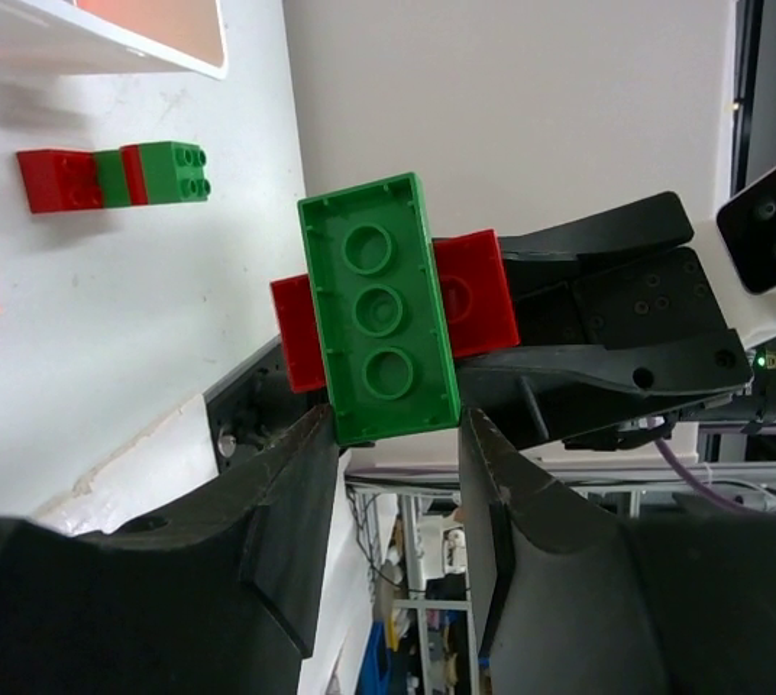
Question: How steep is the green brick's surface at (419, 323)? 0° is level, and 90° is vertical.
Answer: 88°.

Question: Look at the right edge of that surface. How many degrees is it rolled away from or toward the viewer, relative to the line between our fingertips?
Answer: 9° toward the viewer.

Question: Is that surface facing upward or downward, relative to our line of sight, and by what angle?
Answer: 3° upward.

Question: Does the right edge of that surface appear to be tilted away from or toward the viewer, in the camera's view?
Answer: Toward the viewer.

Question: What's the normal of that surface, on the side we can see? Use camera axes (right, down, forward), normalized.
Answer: (-0.22, 0.00, -0.97)

